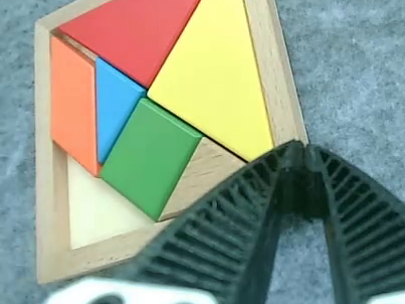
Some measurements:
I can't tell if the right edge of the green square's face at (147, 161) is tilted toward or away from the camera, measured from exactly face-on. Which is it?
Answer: Toward.
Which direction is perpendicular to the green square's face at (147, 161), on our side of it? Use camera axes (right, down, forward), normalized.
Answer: (-0.60, -0.11, -0.79)
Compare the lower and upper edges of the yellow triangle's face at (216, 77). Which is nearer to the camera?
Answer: Lower.
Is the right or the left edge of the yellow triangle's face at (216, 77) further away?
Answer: Left.
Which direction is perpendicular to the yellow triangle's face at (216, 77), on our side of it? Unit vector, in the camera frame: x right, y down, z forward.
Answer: (-0.57, -0.12, -0.81)
